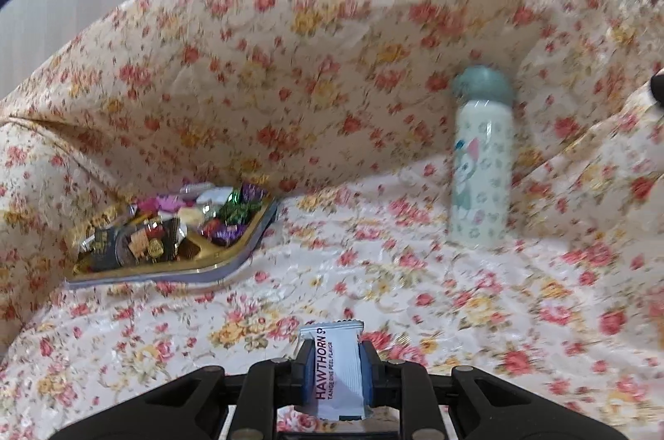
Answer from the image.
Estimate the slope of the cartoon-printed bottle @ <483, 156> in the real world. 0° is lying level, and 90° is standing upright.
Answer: 67 degrees
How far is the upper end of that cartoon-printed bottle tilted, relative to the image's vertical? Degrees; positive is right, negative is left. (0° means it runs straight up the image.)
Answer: 3
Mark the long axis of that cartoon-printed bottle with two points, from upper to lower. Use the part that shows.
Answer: <483, 66> and <475, 247>
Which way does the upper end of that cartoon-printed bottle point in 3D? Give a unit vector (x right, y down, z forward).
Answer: x=0.04, y=-0.99, z=-0.13
